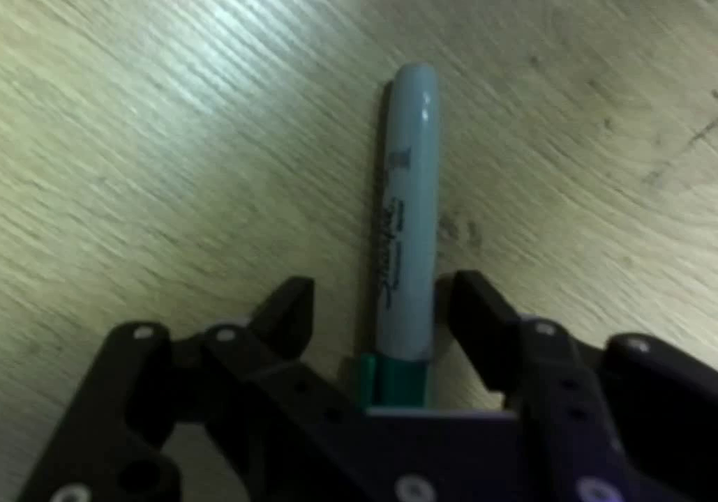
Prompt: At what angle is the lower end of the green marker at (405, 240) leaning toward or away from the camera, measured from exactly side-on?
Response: 1° away

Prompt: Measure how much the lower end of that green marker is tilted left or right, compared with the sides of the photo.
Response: 3° left

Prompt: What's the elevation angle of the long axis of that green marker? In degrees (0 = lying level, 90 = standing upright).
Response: 3°

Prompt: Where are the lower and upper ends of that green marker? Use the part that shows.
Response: (397, 411) and (413, 64)

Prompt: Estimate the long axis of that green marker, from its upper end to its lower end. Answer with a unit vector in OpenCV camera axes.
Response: (-0.04, 1.00, 0.04)

